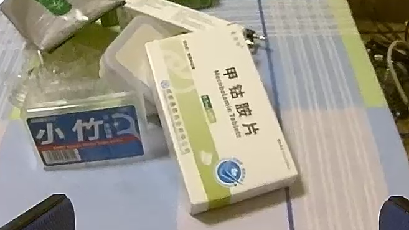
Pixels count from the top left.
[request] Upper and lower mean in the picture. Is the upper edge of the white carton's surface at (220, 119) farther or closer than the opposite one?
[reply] farther
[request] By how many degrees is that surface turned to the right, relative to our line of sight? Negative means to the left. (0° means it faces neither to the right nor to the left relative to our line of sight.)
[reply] 7
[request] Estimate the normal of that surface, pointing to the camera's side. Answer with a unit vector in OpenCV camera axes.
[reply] [0.08, -0.41, -0.91]
